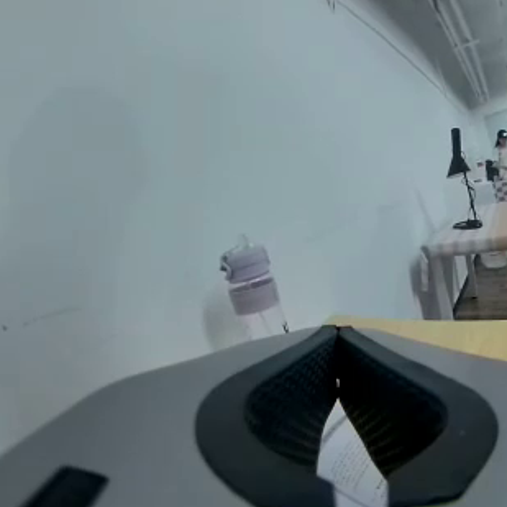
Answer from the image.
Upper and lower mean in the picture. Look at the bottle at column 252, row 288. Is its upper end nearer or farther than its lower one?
Nearer

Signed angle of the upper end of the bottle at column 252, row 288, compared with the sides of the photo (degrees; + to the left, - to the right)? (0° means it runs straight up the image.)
18

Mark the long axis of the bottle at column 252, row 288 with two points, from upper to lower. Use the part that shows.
column 237, row 238 and column 270, row 338

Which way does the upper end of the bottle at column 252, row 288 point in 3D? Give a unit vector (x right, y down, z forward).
[-0.29, -0.95, -0.08]

